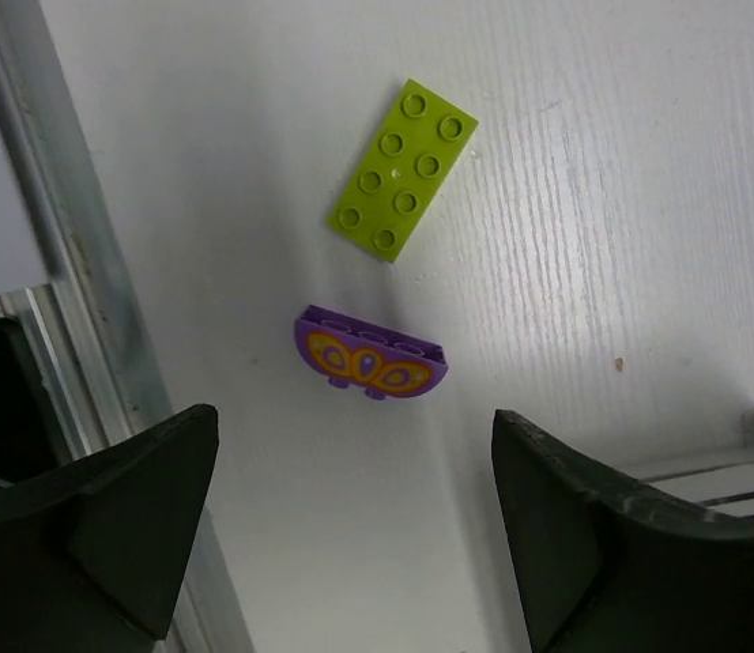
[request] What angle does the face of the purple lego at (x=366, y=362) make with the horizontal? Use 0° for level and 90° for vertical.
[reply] 5 degrees
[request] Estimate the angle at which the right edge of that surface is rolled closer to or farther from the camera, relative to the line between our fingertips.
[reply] 6 degrees closer
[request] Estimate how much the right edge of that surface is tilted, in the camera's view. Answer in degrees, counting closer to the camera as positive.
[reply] 6
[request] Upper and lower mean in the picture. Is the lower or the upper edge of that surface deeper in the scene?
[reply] lower
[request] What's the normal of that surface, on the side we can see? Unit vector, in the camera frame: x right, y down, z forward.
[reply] x=-0.09, y=0.21, z=-0.97
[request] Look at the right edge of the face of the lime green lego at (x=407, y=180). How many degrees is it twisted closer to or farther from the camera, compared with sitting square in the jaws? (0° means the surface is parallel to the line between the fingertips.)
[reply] 7 degrees closer
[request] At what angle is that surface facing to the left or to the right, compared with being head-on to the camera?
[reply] 4 degrees left
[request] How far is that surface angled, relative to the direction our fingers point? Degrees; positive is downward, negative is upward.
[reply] -36
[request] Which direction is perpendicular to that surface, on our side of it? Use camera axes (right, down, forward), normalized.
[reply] x=-0.12, y=0.24, z=-0.96
